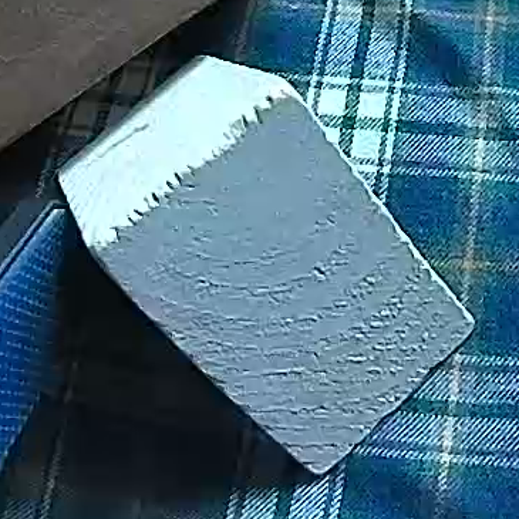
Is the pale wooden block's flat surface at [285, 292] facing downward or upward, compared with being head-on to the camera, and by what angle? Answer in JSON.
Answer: {"direction": "down", "degrees": 19}
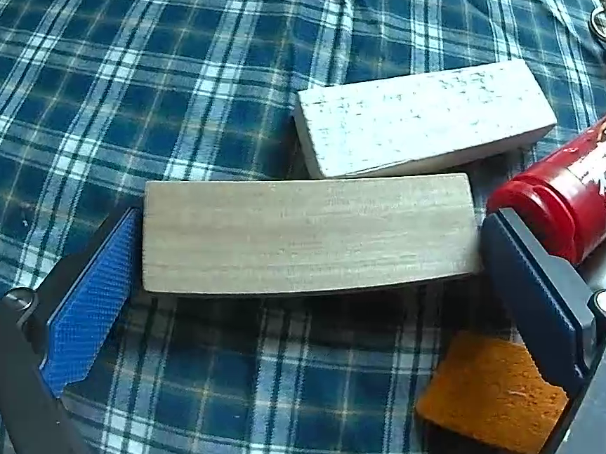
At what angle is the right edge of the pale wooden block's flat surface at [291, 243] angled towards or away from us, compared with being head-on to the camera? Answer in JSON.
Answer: {"direction": "away", "degrees": 1}
